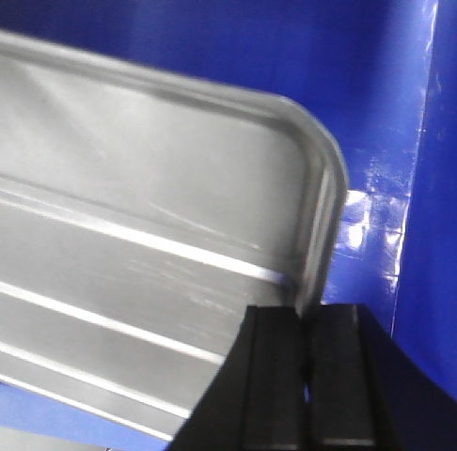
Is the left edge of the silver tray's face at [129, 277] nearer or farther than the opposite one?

Farther.

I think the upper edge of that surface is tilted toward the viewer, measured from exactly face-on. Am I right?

Yes.

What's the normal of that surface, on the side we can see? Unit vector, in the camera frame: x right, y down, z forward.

(-0.40, 0.18, -0.90)

